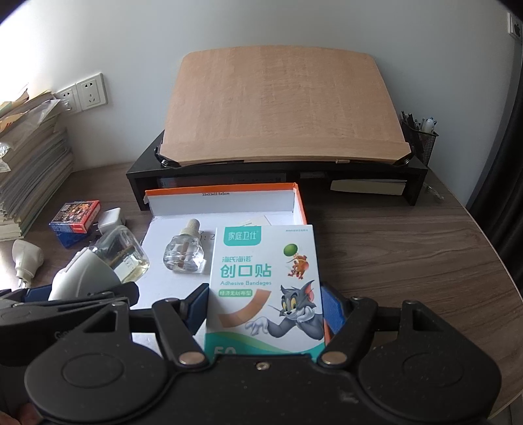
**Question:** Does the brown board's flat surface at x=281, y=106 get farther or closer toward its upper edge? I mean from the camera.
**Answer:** farther

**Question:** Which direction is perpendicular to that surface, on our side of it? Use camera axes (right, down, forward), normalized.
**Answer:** x=-0.03, y=-0.27, z=-0.96

